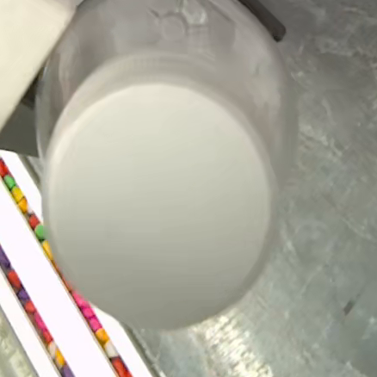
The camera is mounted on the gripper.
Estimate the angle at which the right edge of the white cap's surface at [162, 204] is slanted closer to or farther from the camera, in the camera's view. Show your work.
Normal (right, down, forward): x=-0.02, y=0.54, z=-0.84
Result: closer by 4°
